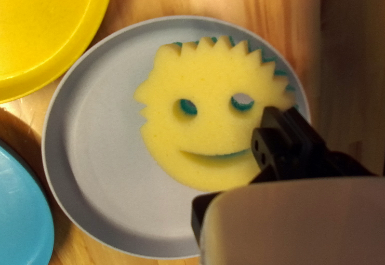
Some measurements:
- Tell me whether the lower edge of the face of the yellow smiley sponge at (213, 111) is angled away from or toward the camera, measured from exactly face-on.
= Away
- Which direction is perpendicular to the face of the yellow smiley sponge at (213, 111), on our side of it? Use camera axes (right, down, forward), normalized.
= [-0.08, 0.39, -0.92]
